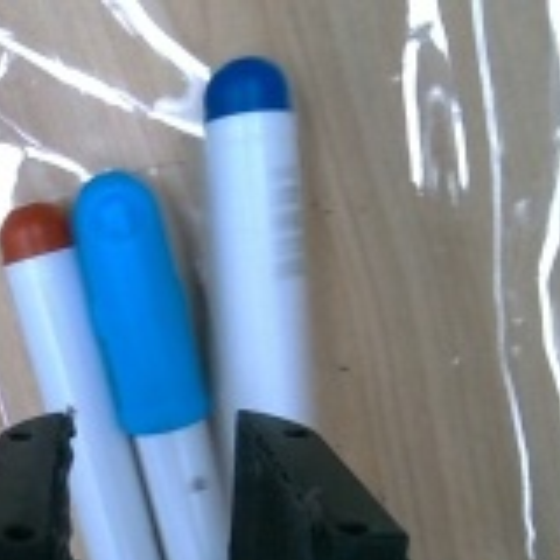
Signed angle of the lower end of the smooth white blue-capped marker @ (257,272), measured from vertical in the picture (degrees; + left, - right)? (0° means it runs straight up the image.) -3
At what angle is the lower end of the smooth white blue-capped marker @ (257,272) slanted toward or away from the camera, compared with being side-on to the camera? Away by 5 degrees
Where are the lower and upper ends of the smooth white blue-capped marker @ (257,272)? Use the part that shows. (268,469) and (245,59)
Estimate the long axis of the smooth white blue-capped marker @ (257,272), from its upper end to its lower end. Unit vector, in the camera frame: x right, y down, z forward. (0.07, 0.99, 0.10)
